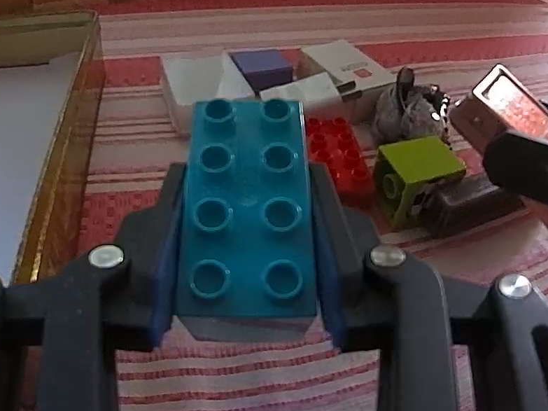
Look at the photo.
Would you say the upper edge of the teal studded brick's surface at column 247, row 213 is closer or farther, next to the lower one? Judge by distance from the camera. Farther.
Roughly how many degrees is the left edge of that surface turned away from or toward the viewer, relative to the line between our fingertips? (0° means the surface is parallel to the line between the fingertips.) Away from the viewer by 1 degree.
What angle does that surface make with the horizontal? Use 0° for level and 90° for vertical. 19 degrees.
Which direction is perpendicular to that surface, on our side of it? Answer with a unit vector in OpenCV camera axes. [0.04, -0.44, -0.90]
